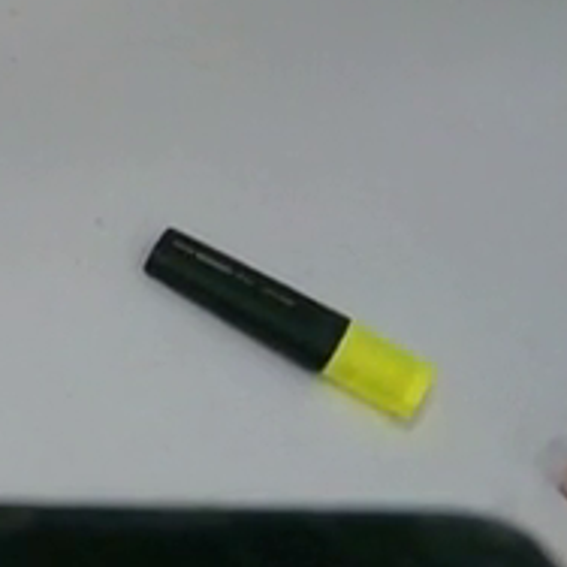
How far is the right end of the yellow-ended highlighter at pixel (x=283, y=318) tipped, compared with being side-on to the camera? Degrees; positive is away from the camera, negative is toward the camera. 4
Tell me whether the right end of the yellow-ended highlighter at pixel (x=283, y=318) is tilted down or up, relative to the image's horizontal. down
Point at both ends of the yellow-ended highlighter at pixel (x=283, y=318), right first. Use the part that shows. (x=425, y=398) and (x=154, y=246)
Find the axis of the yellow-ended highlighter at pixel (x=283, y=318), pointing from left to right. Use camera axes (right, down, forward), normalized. [0.86, 0.50, 0.05]
